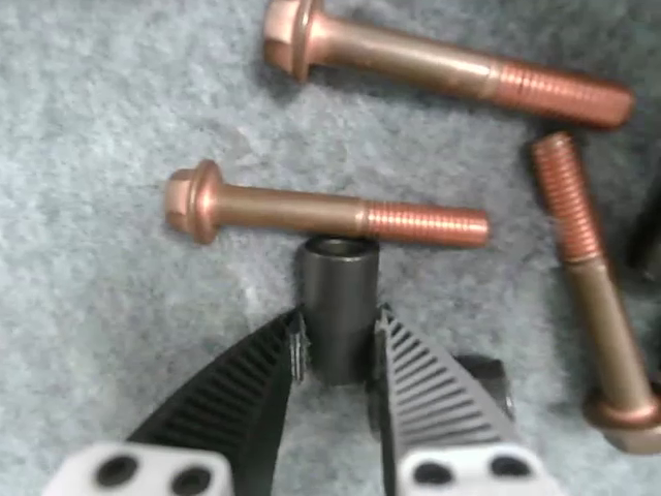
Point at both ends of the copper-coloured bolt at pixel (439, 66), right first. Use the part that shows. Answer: (630, 110) and (264, 25)
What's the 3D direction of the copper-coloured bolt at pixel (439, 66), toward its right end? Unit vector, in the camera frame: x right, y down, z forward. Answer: [0.97, 0.23, 0.00]
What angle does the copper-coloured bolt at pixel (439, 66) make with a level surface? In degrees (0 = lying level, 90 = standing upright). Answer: 6°
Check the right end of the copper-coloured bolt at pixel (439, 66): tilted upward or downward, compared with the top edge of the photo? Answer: Downward
